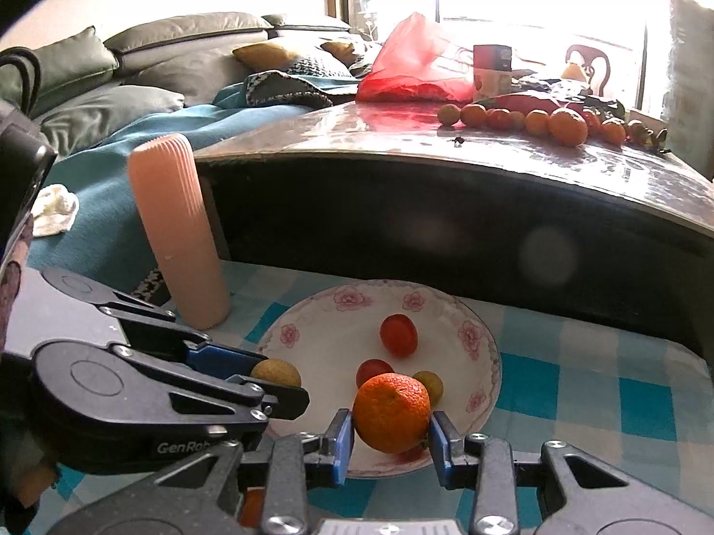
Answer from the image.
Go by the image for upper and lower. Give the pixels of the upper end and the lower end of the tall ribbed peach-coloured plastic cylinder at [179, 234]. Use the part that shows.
[154, 139] and [213, 327]

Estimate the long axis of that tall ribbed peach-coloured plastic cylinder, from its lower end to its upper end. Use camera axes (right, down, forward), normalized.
[-0.05, -0.84, -0.55]

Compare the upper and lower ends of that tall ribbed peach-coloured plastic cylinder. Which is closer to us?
upper

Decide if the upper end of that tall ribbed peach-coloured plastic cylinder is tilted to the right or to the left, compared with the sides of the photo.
left

